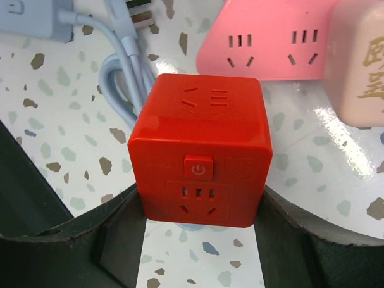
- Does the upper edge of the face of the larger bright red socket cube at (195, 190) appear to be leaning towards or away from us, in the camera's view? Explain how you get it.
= Normal (right, down, forward): (-0.11, 0.61, -0.78)
Result: towards us
